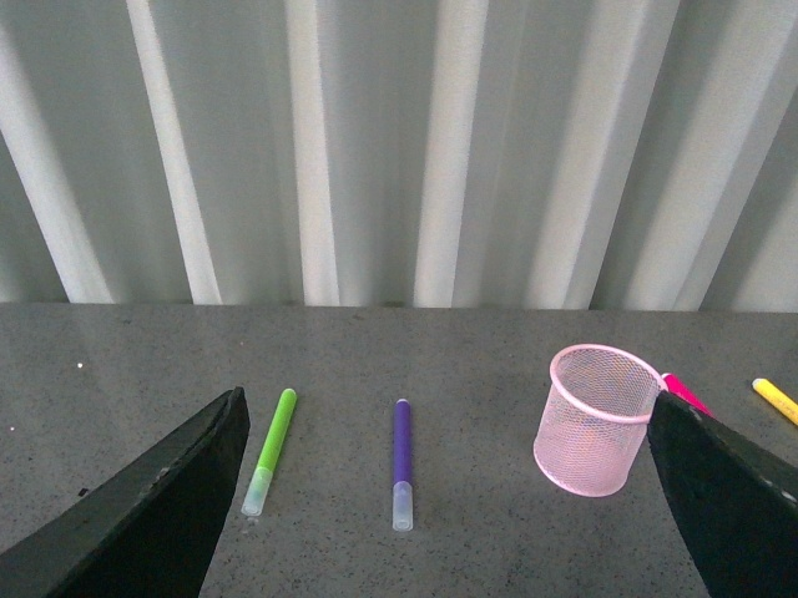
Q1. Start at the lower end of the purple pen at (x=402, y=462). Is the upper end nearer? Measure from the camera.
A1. no

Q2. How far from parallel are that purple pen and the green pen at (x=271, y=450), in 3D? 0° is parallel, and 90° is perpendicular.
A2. 4°

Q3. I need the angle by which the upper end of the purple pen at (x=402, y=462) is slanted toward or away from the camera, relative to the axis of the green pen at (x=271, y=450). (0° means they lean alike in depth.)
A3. 3° away from the camera

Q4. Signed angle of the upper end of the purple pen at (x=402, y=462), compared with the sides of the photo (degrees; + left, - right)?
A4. 0

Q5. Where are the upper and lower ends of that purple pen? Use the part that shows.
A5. (x=402, y=399) and (x=402, y=530)

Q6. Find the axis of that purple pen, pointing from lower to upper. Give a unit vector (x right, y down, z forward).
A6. (0.01, -0.49, 0.87)

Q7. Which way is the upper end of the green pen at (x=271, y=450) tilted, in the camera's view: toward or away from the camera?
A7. away from the camera

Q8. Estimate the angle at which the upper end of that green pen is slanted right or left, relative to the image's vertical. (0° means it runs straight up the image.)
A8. 18° right

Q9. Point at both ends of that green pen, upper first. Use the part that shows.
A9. (x=291, y=389) and (x=249, y=515)

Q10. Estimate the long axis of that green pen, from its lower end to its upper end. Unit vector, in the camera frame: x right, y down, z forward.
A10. (0.05, -0.53, 0.85)

